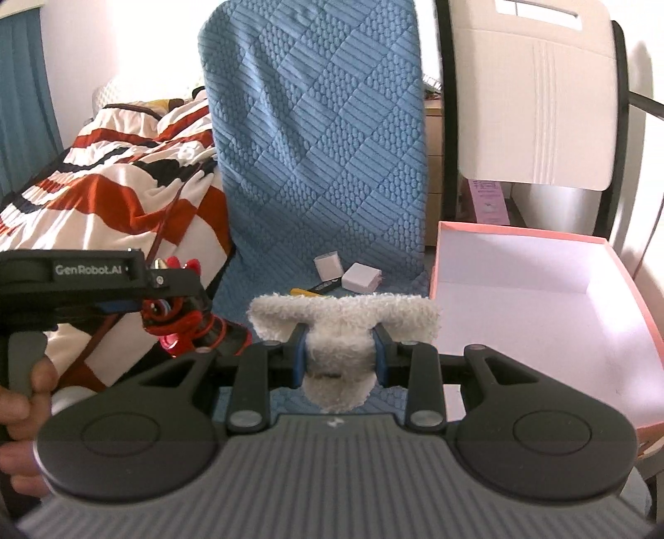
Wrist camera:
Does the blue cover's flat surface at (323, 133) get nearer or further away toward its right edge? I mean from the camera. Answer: Nearer
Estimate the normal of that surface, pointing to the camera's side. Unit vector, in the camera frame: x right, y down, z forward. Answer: (-0.22, 0.49, -0.84)
